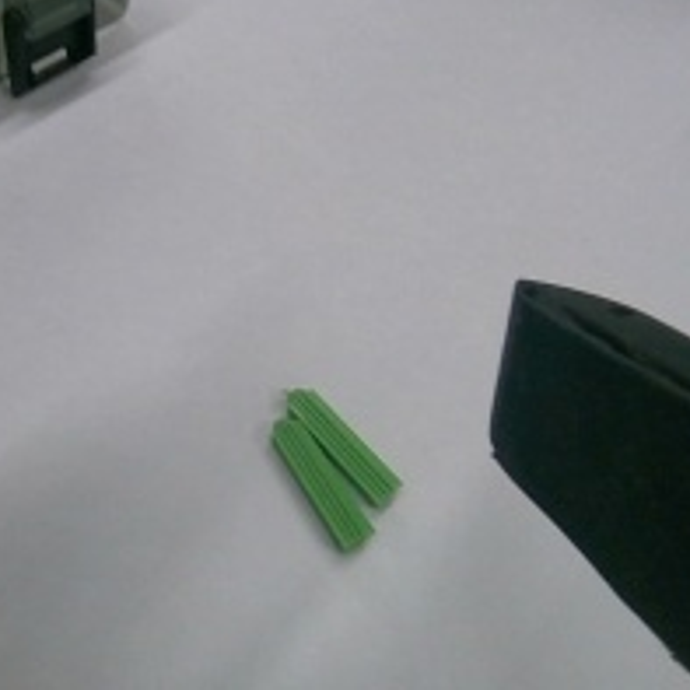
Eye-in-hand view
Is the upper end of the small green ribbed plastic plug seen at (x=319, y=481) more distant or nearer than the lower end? More distant.
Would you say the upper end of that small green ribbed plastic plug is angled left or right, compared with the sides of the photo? Left.
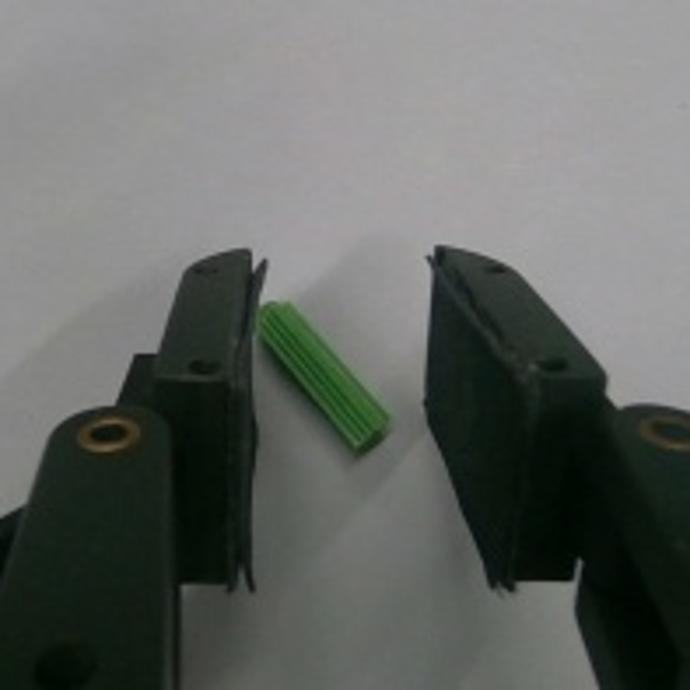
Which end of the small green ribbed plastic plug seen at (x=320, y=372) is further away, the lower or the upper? Upper.
